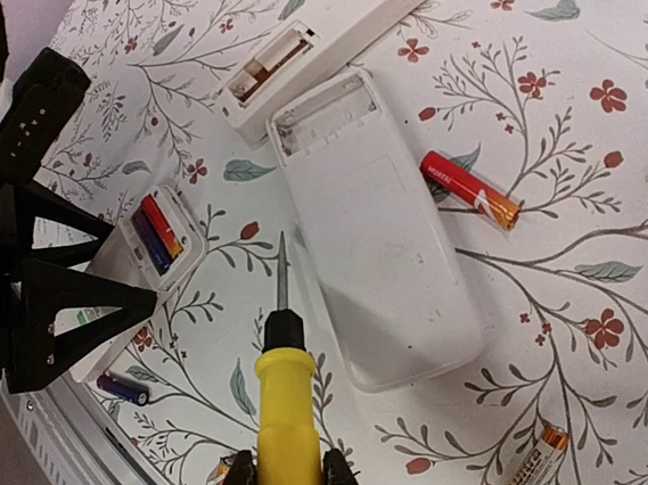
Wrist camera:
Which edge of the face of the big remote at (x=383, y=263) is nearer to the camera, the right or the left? The right edge
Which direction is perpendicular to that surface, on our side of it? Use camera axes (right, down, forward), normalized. (-0.41, -0.16, -0.90)
